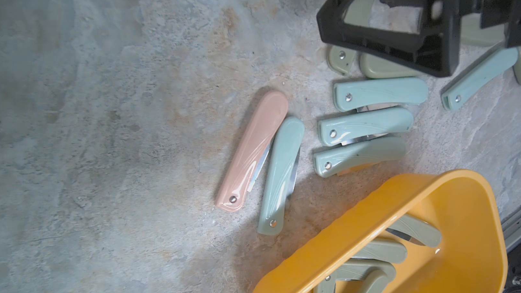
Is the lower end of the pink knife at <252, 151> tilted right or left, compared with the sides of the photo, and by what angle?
25° left.
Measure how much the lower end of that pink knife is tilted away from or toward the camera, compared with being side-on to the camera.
3° away.
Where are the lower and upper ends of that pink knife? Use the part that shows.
<224, 210> and <280, 91>
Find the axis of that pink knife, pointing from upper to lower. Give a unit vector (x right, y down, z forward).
[-0.46, 0.89, 0.02]
